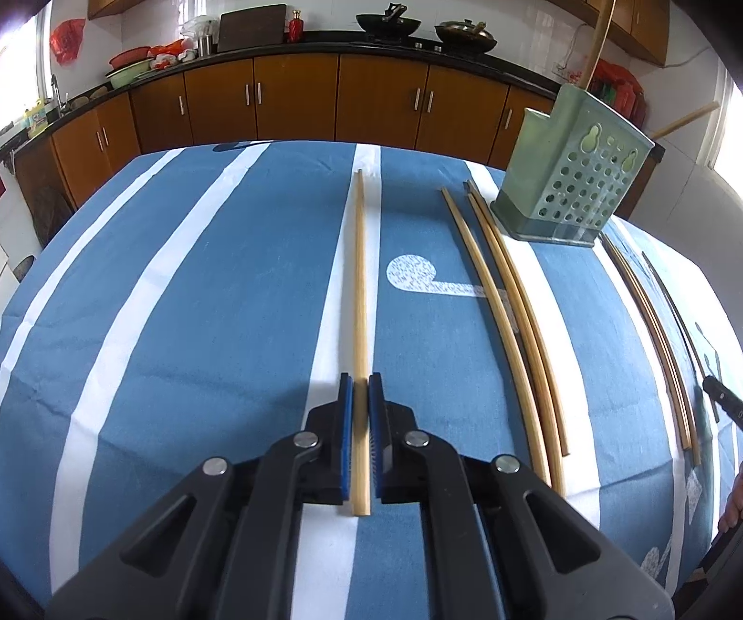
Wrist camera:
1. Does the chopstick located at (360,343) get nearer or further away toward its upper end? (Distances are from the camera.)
further away
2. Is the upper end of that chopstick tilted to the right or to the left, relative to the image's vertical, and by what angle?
0°
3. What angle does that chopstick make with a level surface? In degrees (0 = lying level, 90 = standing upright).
1°
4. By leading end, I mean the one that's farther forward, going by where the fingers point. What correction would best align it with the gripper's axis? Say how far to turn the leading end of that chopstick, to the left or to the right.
0°
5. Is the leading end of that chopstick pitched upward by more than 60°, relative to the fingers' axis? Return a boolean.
false
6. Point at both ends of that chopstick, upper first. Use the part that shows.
(360,169) and (361,516)
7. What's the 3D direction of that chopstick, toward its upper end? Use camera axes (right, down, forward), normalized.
x=-0.03, y=-0.78, z=0.62
